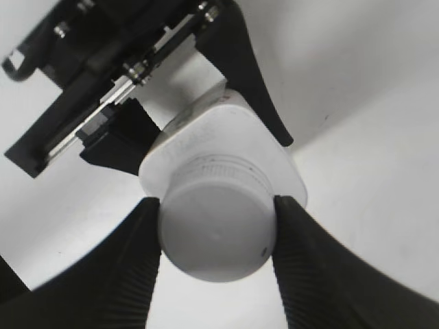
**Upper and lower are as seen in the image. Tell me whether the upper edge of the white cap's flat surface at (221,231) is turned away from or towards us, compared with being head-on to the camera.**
towards

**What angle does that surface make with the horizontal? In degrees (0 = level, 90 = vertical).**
4°

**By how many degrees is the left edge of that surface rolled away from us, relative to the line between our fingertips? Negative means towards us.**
6

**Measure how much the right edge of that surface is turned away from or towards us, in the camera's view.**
towards by 5°

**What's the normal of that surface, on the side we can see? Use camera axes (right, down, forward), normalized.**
[-0.08, 0.30, -0.95]

